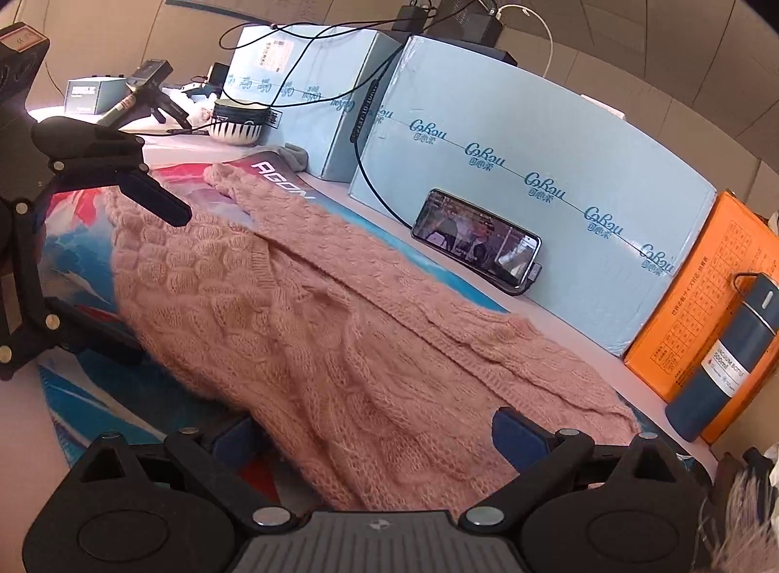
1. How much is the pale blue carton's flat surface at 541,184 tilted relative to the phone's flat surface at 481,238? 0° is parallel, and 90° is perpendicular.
15°
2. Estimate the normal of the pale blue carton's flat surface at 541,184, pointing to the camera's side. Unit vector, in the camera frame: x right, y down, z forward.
[-0.44, 0.22, -0.87]
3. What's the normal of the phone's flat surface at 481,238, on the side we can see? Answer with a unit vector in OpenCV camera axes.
[-0.34, -0.01, -0.94]
